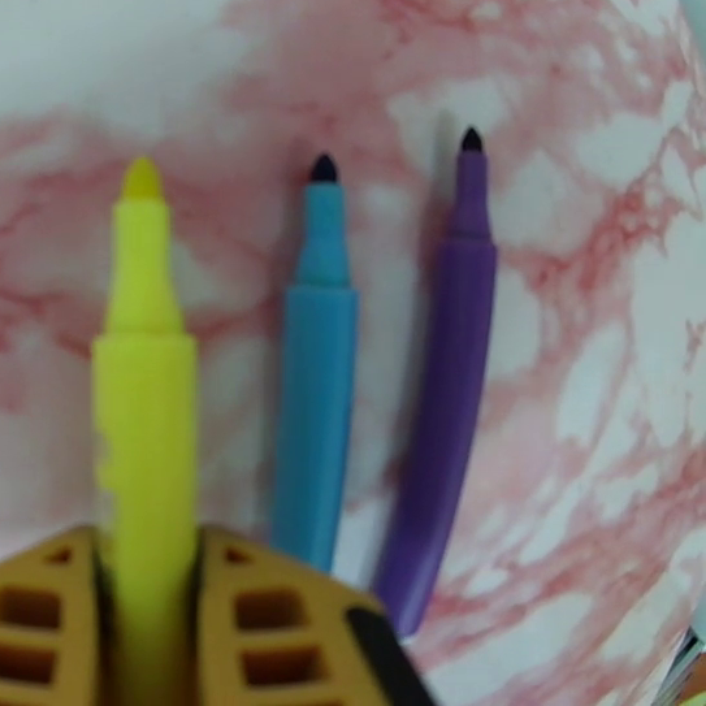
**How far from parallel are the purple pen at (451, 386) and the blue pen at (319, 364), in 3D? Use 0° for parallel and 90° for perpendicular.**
4°

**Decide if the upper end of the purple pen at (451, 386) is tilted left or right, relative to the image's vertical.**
right

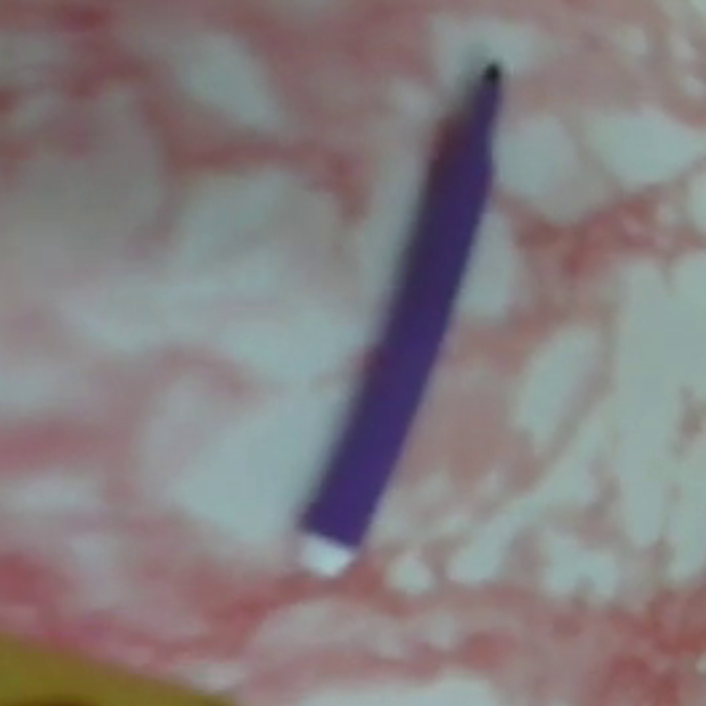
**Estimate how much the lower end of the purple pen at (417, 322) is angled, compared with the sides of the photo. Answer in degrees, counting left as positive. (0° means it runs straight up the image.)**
19

